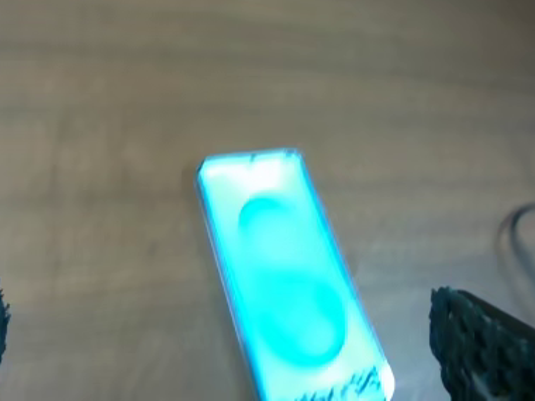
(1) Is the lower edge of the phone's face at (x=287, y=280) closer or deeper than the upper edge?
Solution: closer
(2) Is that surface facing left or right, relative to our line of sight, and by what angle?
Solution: 26° right
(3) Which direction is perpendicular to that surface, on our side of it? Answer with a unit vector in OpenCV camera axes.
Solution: (0.38, -0.42, -0.82)
